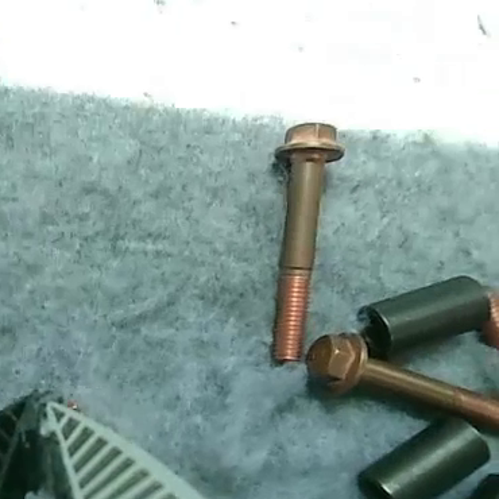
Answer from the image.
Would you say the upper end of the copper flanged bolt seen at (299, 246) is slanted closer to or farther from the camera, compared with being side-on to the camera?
Farther from the camera
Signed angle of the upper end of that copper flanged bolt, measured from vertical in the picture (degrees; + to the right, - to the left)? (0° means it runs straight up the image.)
6
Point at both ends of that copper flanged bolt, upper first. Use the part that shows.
(312, 123) and (286, 362)
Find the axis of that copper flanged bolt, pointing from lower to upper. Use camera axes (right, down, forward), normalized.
[0.08, -0.99, 0.14]
